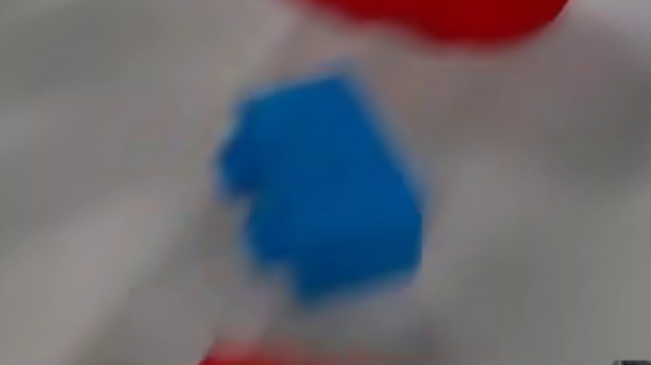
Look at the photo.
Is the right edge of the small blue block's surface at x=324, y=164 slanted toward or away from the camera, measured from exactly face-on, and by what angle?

toward the camera by 1°

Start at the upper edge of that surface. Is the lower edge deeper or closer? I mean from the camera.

closer

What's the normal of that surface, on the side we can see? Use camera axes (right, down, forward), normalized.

x=-0.01, y=-0.62, z=-0.78

